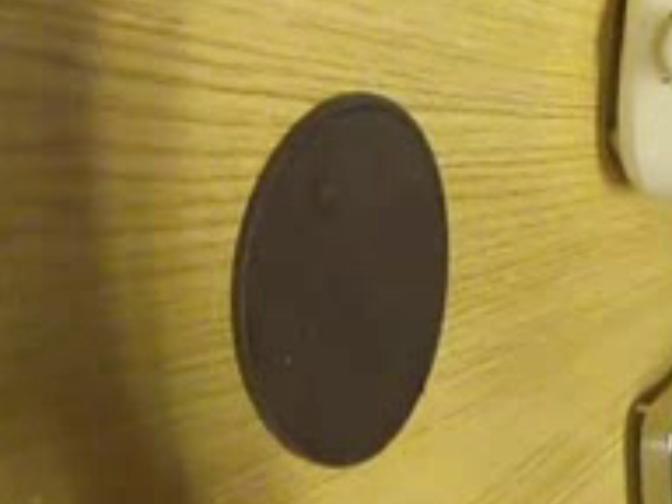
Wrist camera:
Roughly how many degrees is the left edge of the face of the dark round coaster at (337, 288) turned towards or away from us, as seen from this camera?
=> Towards us by 55 degrees
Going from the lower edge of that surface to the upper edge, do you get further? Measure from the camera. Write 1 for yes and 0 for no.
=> 0
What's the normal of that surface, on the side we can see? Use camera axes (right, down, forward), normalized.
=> [0.81, 0.12, -0.57]
